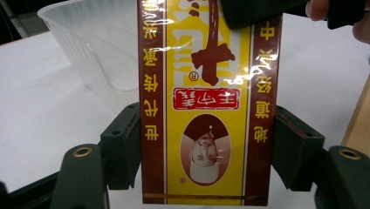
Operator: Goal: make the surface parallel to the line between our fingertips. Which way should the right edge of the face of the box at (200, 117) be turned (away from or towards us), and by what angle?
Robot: turn it away from us by 3°
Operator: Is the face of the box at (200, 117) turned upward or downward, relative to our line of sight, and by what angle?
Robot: down by 9°
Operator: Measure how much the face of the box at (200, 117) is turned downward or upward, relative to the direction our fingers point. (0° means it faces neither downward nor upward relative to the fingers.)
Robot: up by 12°
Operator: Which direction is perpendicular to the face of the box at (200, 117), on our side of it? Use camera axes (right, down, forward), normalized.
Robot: [-0.05, 0.10, -0.99]
